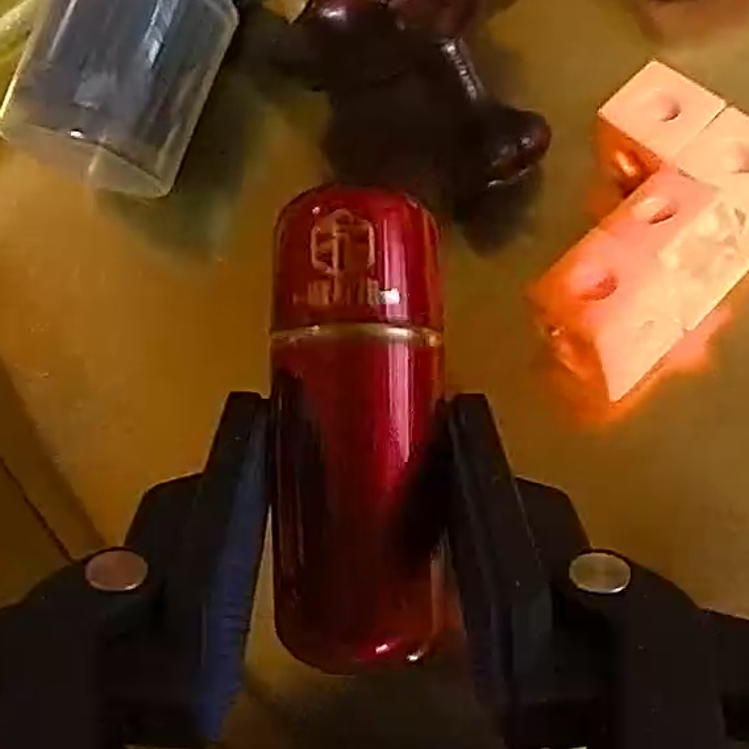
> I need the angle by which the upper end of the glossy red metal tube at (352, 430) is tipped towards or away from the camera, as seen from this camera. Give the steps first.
Ends: upper (352, 187); lower (352, 672)
Axis, lower to upper (right, down, forward): (-0.01, -1.00, 0.07)
Result: 0°
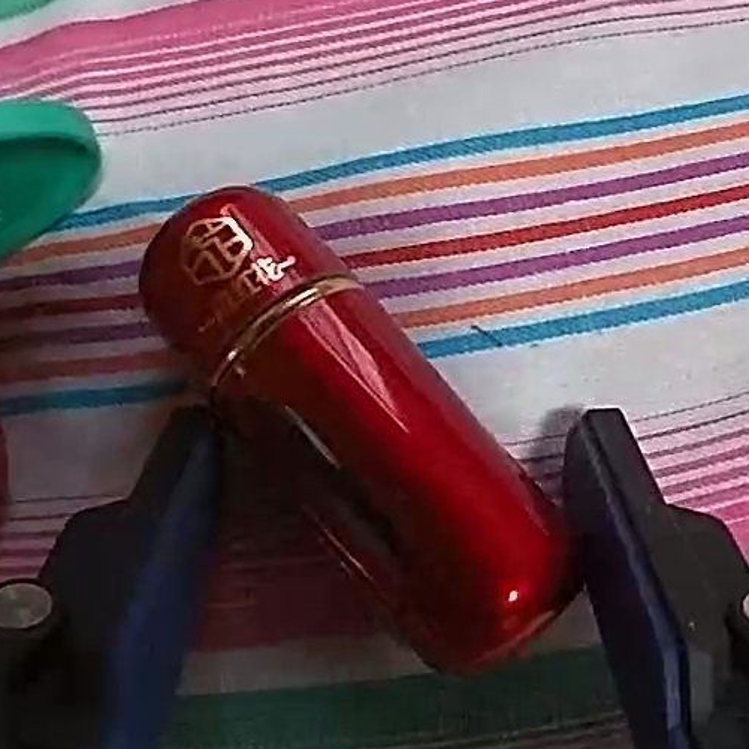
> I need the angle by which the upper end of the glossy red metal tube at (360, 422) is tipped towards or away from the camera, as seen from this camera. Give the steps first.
Ends: upper (192, 201); lower (535, 635)
Axis, lower to upper (right, down, forward): (-0.61, -0.77, 0.21)
Result: 11° away from the camera
